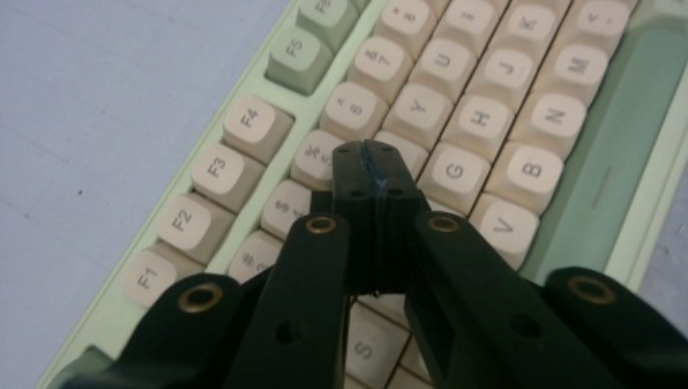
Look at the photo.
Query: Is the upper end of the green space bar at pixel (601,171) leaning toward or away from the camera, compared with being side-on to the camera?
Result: away from the camera
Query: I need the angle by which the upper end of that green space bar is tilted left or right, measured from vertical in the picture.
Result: 23 degrees right
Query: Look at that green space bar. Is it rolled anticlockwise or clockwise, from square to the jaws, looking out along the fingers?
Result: clockwise
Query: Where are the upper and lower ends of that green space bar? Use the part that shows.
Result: (662,29) and (551,289)
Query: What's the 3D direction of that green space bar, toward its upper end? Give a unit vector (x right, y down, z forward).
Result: (0.49, -0.86, 0.17)
